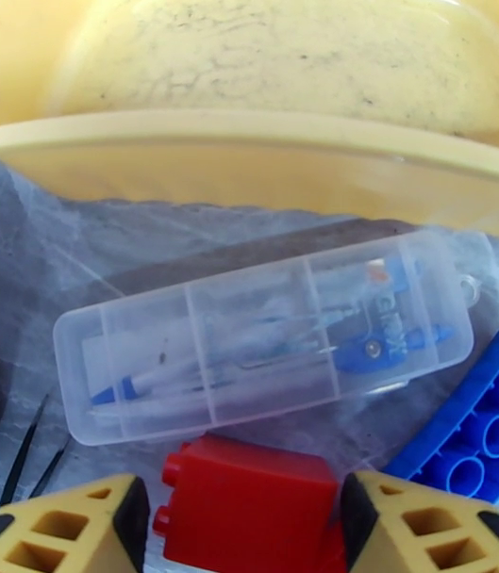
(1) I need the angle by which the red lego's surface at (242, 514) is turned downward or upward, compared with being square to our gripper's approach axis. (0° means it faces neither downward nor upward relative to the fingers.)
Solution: Up by 40 degrees.
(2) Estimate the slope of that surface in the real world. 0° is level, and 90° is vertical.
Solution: 4 degrees.
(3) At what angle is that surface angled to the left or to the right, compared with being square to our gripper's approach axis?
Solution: Left by 3 degrees.
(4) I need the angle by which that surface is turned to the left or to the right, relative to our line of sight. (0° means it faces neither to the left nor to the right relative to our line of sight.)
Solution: Left by 3 degrees.
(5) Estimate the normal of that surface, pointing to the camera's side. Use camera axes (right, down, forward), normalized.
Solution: x=-0.03, y=-0.24, z=-0.97
